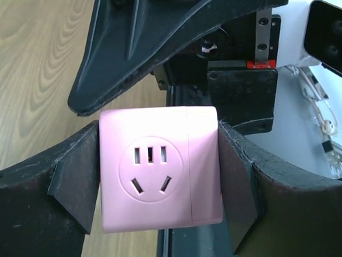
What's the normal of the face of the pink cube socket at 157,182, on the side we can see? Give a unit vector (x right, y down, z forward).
[0.09, -0.05, -1.00]
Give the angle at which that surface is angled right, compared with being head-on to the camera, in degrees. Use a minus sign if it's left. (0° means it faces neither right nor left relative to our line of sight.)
2
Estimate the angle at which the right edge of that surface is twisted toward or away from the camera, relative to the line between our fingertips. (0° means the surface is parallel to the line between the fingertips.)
5 degrees away from the camera
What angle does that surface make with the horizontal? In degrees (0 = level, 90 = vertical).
40 degrees
